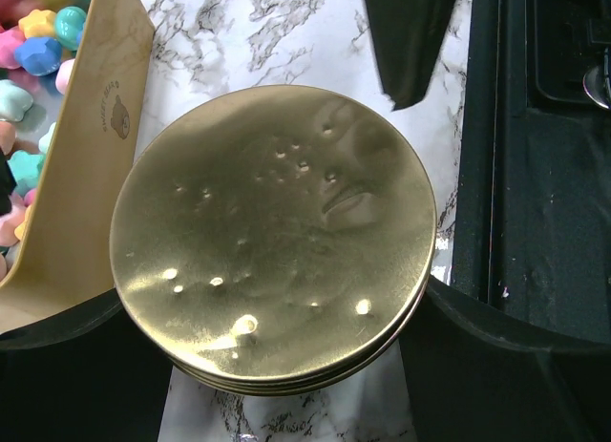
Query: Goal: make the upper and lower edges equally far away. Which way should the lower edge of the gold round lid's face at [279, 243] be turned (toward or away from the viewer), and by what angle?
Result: turn it away from the viewer by 21 degrees
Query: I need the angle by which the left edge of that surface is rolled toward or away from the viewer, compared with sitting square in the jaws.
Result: away from the viewer by 2 degrees
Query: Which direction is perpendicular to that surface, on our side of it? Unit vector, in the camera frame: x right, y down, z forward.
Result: (-0.04, -0.41, -0.91)
